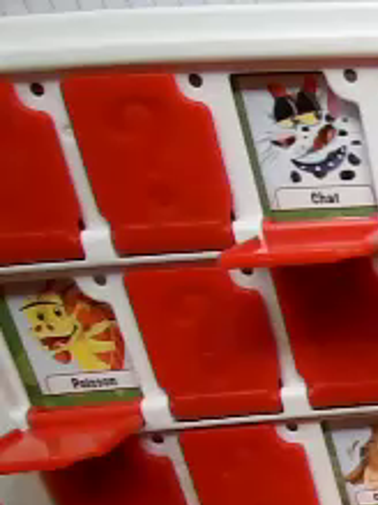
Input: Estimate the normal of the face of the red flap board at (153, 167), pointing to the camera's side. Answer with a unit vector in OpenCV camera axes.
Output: (-0.31, 0.21, -0.93)
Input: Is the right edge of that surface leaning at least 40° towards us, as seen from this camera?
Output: No
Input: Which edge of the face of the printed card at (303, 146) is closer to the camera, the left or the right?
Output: The right edge
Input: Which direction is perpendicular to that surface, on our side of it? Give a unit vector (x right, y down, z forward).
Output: (-0.36, 0.21, -0.91)
